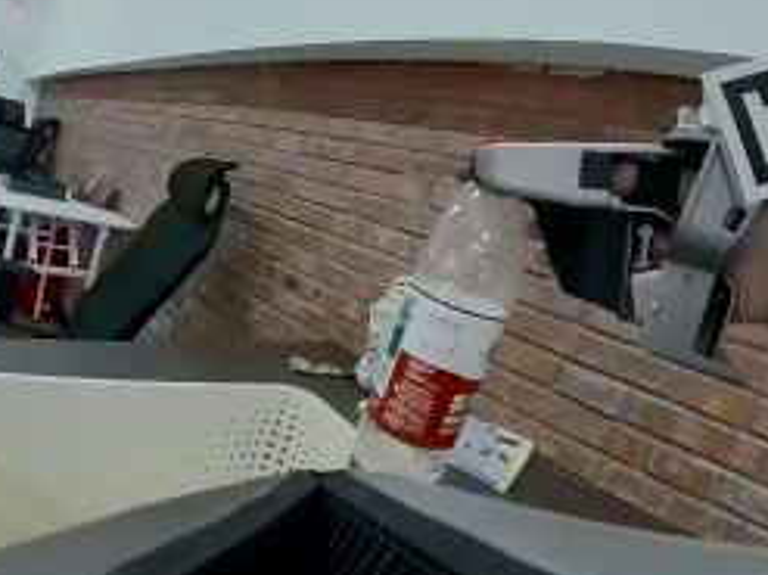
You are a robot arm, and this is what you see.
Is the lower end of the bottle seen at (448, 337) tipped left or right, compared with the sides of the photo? left
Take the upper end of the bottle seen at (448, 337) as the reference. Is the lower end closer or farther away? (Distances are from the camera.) farther away
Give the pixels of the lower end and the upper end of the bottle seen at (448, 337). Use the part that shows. (388, 482) and (499, 191)
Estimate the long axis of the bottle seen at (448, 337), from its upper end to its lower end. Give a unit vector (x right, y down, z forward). (-0.30, 0.92, 0.24)
